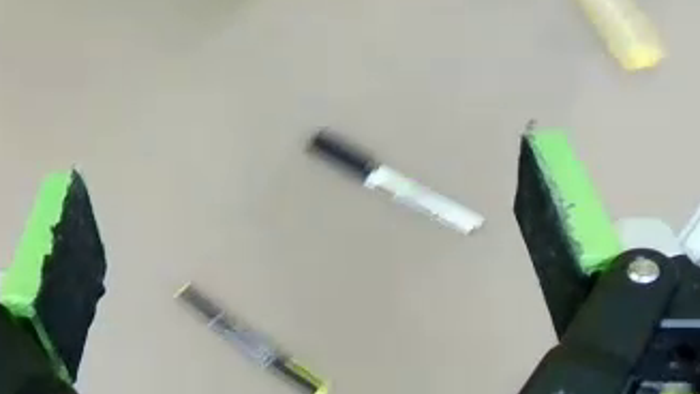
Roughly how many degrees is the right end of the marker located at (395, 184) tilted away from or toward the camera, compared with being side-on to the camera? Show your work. Ends: right (479, 229); left (312, 138)
Axis, left to right (right, down, forward): x=0.87, y=0.49, z=0.04
Result: 5 degrees away
